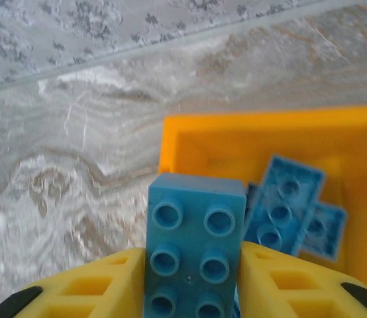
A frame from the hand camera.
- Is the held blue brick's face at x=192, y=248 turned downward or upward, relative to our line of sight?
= down
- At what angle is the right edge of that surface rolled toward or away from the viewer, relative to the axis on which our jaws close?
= toward by 4 degrees
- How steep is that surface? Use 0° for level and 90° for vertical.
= 25 degrees
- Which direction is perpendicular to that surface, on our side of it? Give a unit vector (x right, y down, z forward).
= x=-0.09, y=0.13, z=-0.99
